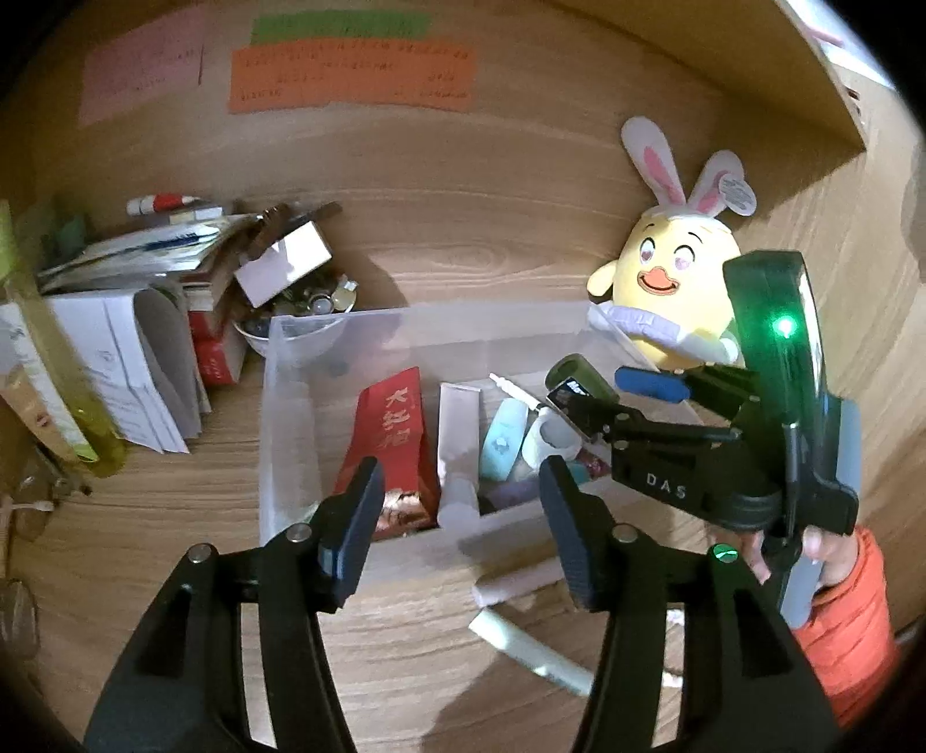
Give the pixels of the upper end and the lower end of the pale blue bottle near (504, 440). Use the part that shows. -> (516, 399) and (491, 481)
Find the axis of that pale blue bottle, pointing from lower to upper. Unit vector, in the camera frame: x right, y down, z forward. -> x=0.31, y=-0.63, z=0.71
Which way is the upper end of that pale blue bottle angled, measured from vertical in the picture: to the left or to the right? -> to the right
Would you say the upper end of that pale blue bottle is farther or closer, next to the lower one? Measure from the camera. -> farther
